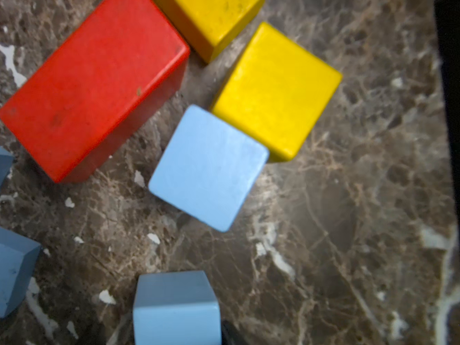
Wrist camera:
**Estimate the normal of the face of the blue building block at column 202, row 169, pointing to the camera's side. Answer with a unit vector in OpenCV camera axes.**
x=0.27, y=-0.01, z=-0.96

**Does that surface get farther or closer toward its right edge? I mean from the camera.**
farther

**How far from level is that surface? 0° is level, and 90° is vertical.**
1 degree

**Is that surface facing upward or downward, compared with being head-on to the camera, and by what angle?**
1 degree up

